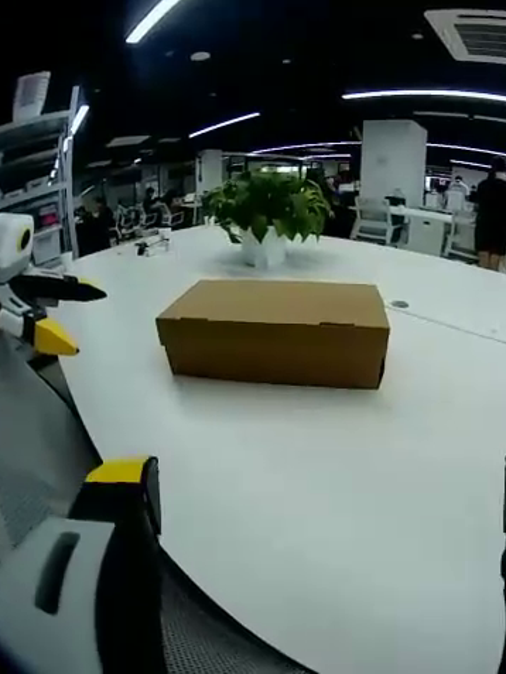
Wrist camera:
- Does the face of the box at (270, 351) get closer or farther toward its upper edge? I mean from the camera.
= closer
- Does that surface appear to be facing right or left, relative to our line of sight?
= left
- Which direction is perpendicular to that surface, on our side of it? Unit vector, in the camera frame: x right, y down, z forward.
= [-0.26, 0.51, -0.82]
